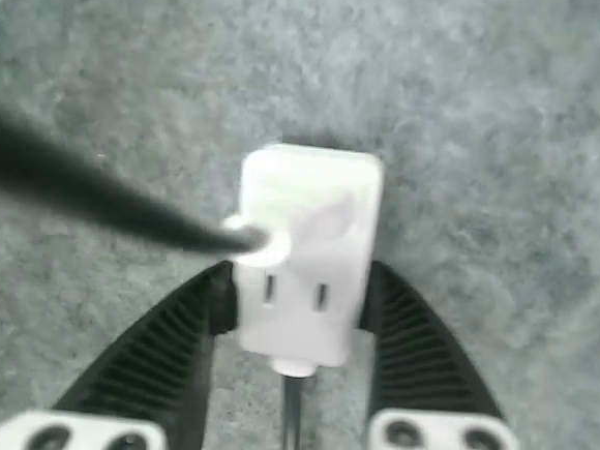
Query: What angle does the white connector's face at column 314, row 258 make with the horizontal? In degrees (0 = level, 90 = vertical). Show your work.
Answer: Normal (right, down, forward): (-0.11, 0.33, -0.94)
Up: (0.00, 0.27, -0.96)
Result: 8 deg
